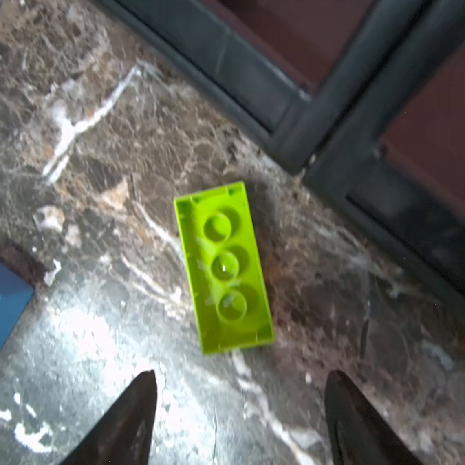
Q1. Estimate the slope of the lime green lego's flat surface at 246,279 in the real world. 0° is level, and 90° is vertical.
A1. 1°

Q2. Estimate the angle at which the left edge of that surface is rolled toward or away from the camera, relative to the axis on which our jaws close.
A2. 6° away

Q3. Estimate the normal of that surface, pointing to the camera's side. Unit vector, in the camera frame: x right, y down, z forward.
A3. (-0.11, -0.04, -0.99)

